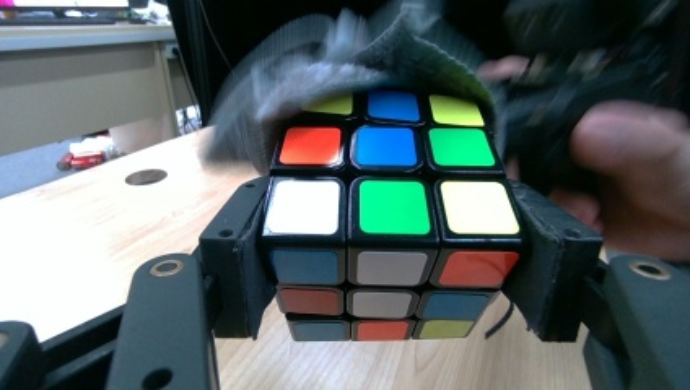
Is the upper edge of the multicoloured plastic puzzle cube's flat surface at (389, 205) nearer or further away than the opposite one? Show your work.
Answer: Normal (right, down, forward): (0.01, -0.60, -0.80)
Result: Further away
